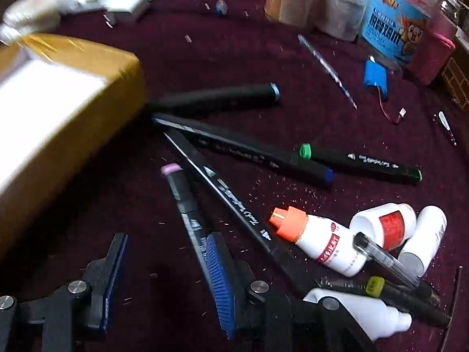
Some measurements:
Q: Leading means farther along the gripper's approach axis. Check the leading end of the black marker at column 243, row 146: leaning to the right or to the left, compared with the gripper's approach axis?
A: Left.
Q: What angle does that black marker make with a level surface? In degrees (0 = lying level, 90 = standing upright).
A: 0°.
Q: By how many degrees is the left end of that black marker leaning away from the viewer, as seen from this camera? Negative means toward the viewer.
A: 2
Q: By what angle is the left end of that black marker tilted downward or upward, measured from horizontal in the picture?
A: Up by 19°.
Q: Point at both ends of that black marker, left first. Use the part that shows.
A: column 151, row 117 and column 331, row 180
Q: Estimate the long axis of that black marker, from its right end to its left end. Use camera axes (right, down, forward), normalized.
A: (-0.94, -0.34, 0.03)
